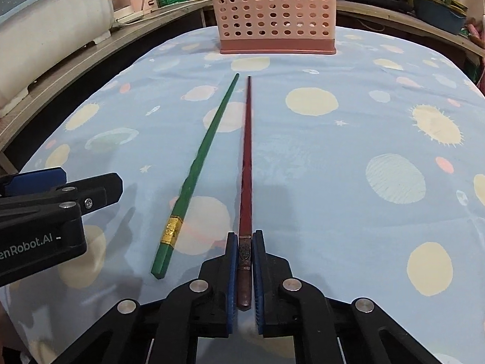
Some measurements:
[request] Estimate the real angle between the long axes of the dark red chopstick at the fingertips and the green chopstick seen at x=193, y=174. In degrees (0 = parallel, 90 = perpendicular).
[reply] 9 deg.
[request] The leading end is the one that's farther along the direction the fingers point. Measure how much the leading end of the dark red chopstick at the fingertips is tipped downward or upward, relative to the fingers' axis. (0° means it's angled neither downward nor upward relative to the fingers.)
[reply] Up by 33 deg.
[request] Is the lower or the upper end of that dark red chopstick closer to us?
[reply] Lower.
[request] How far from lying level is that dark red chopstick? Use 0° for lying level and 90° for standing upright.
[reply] 3 deg.
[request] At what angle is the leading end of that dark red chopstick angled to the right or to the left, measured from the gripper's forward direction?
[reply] Right by 1 deg.
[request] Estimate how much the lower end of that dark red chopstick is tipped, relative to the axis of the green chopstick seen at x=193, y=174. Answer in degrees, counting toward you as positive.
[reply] 3
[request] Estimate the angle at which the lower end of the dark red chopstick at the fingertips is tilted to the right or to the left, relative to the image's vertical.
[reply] Left by 1 deg.
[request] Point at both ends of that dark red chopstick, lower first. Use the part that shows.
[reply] x=243, y=310 and x=249, y=76
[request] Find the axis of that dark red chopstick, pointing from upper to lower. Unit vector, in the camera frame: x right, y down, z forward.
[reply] [-0.03, 0.74, -0.67]
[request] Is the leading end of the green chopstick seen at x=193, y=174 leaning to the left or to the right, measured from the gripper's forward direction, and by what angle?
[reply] Right by 12 deg.
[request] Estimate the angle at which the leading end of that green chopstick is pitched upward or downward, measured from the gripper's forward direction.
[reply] Up by 36 deg.
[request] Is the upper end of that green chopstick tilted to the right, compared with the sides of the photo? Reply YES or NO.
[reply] YES
